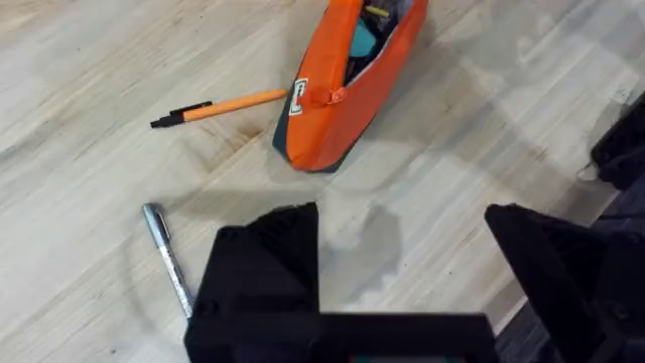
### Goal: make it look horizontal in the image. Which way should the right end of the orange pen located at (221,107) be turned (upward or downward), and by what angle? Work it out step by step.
Ends: right (288,92); left (150,122)
Result: Turn it down by 12°.

